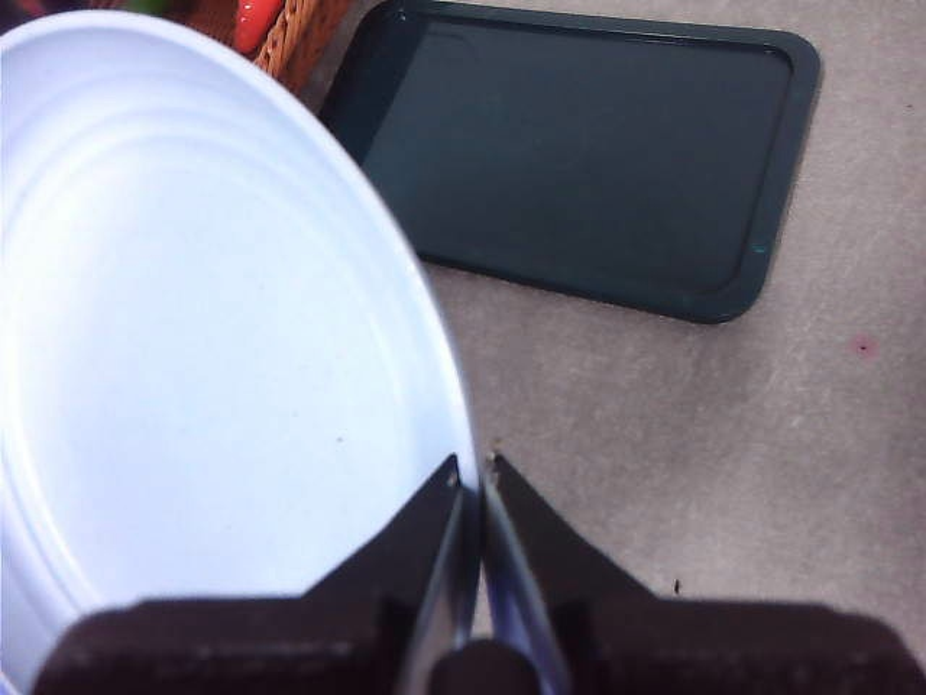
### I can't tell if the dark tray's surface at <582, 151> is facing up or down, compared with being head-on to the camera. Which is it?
Up

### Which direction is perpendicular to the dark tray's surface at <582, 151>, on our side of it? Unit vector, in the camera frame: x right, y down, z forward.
(-0.26, -0.30, -0.92)

